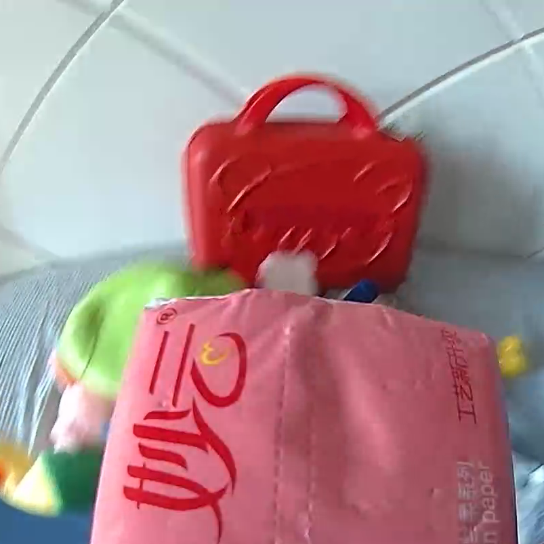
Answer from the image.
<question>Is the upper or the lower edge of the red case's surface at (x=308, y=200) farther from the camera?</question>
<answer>lower</answer>
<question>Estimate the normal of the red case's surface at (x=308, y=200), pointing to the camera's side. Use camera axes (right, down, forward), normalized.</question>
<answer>(0.03, 0.46, -0.89)</answer>
